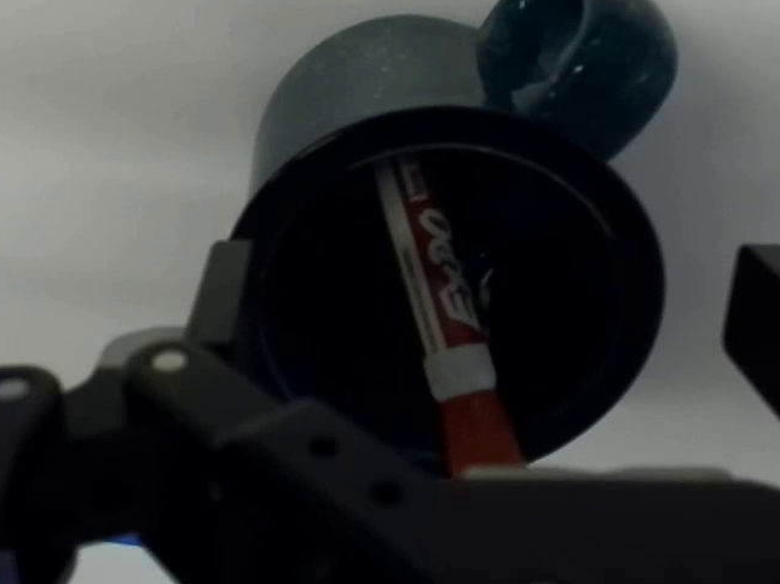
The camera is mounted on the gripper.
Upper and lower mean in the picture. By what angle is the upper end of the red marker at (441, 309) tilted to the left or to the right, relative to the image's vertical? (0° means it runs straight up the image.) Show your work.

Ends: upper (395, 155); lower (490, 473)
Result: left by 17°

